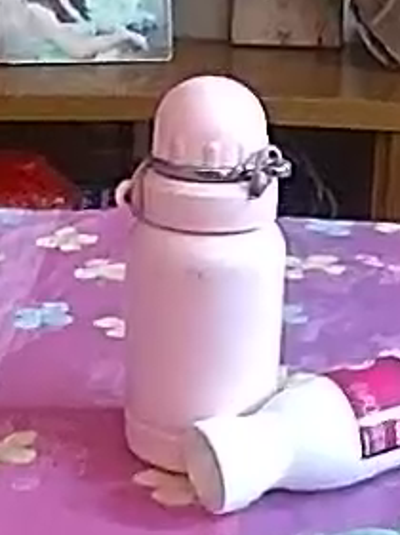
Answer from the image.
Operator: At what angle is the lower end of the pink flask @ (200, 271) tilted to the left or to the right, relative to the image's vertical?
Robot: 2° left
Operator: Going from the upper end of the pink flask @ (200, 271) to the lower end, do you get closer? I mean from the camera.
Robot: no
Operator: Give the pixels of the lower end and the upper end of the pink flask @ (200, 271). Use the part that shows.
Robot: (194, 469) and (206, 74)
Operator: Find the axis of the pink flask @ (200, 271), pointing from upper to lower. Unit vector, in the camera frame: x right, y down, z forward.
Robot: [-0.03, 0.97, 0.23]
